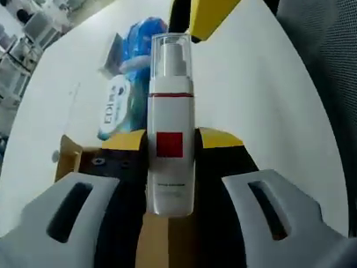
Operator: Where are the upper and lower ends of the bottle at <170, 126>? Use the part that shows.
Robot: <171, 33> and <169, 217>
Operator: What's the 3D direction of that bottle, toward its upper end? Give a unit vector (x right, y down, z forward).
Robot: x=0.00, y=-1.00, z=-0.04
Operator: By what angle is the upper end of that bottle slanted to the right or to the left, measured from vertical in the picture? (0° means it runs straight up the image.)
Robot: Right by 1 degree.
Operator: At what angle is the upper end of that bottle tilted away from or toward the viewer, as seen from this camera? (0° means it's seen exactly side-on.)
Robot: 0 degrees.
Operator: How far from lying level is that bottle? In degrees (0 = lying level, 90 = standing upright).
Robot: 18 degrees.
